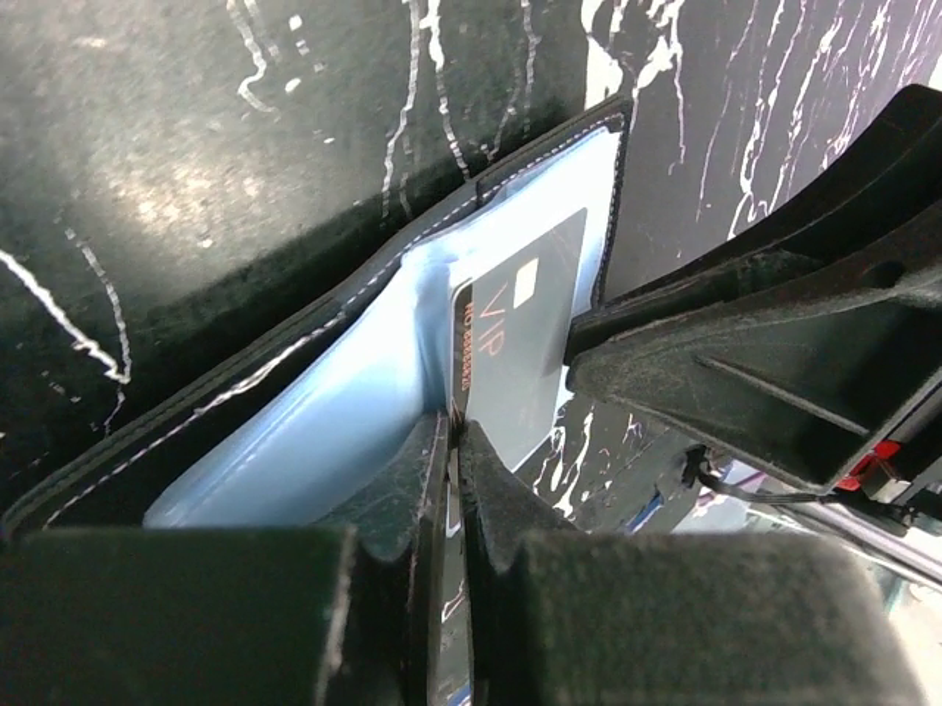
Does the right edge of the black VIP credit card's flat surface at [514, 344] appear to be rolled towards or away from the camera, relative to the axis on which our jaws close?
Away from the camera.
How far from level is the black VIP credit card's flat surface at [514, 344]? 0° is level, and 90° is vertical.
5 degrees.
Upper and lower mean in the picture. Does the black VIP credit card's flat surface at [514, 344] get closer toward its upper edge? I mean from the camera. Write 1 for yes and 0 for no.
1
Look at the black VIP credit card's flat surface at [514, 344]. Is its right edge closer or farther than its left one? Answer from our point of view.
Farther.
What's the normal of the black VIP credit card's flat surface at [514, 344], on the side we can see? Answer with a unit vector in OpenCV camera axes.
[0.77, 0.40, -0.50]
